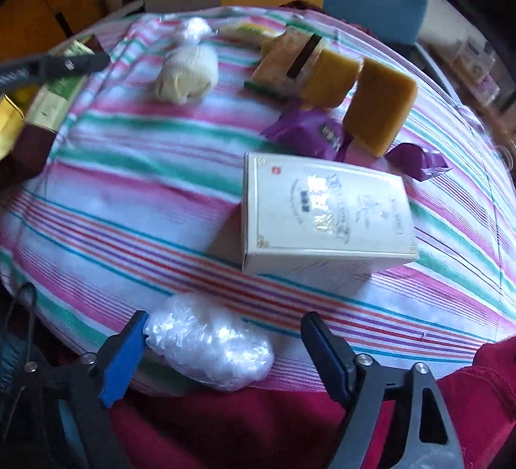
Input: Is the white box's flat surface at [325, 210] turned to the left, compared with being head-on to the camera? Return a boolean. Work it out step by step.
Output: Normal (right, down, forward): x=0.11, y=-0.30, z=-0.95
Result: false
